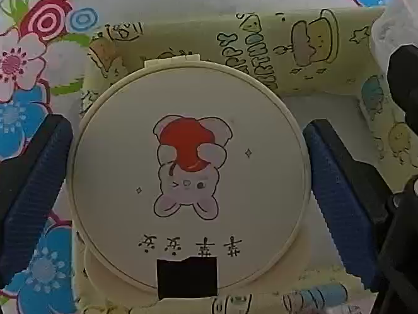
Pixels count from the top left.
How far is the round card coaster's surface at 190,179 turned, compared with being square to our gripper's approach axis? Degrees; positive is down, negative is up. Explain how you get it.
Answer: Normal (right, down, forward): x=0.01, y=-0.02, z=-1.00
Fingers: x=-0.07, y=-0.58, z=0.81
Result: -37
